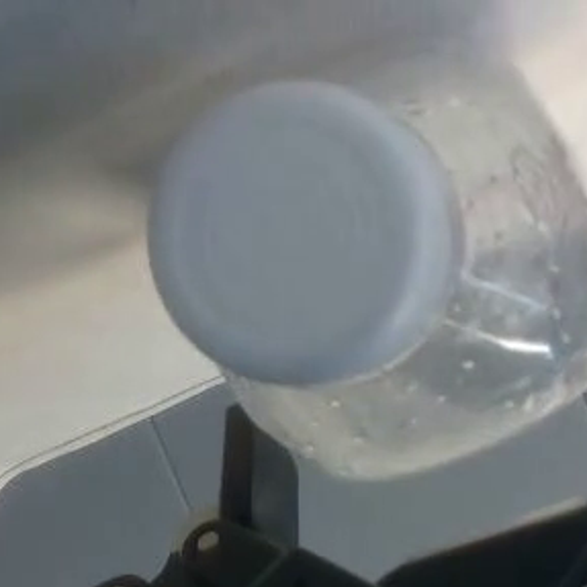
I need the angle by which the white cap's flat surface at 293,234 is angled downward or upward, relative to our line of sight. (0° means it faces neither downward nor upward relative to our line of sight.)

5° upward

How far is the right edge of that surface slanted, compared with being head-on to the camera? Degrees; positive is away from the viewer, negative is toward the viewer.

-11

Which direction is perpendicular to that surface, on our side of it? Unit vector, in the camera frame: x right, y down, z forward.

[-0.19, -0.05, -0.98]

